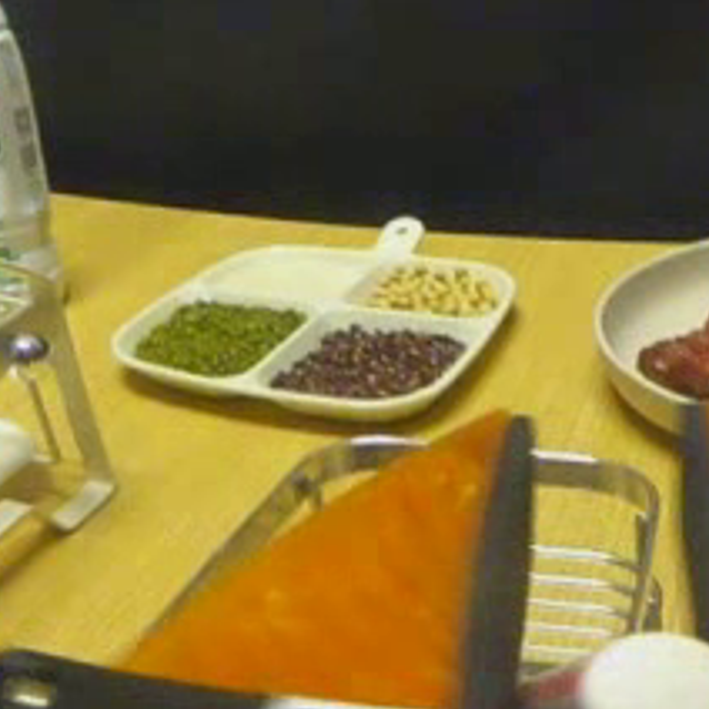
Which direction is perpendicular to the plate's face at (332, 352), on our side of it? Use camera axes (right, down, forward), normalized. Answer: x=-0.07, y=-0.87, z=-0.49
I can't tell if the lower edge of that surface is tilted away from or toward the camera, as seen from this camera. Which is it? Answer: toward
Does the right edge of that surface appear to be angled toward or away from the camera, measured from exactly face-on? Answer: toward
